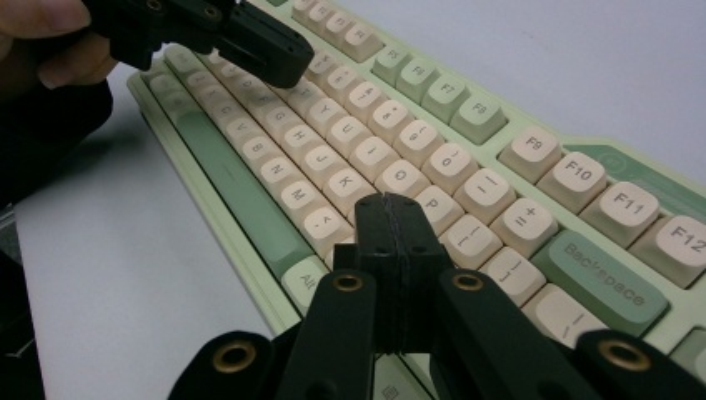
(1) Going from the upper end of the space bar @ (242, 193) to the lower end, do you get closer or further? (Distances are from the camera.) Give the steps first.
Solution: Ends: lower (296, 266); upper (184, 114)
Axis, upper to lower (right, down, forward): [0.60, 0.59, -0.55]
Result: closer
